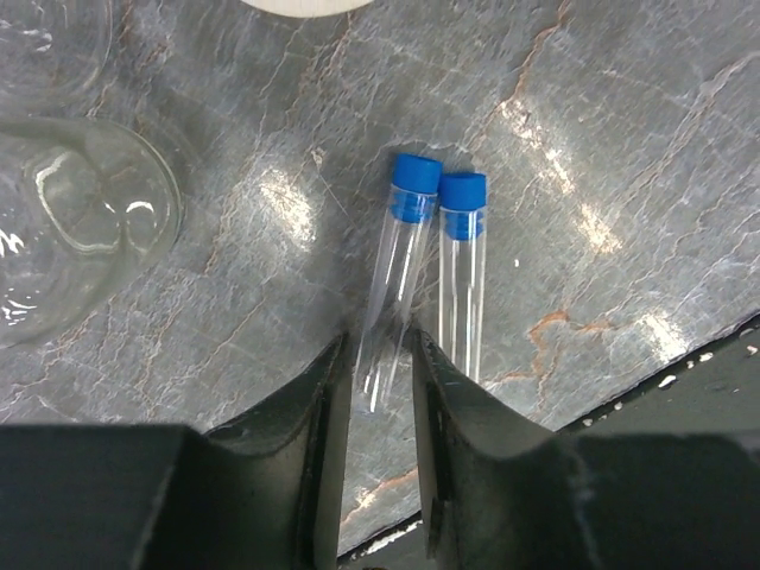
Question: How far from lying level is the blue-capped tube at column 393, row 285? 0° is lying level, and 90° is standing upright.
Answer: 6 degrees.

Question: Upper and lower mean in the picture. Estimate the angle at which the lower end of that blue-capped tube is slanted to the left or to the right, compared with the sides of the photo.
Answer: Left by 12 degrees.

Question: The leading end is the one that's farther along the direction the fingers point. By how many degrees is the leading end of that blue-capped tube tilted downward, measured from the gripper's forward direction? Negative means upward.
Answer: -67

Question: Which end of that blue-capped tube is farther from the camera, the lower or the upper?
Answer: Lower.

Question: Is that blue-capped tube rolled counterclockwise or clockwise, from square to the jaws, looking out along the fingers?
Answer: CW.

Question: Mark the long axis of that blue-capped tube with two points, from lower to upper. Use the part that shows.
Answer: column 367, row 412 and column 420, row 156

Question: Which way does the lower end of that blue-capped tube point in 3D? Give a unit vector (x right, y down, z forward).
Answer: [-0.17, 0.88, 0.45]

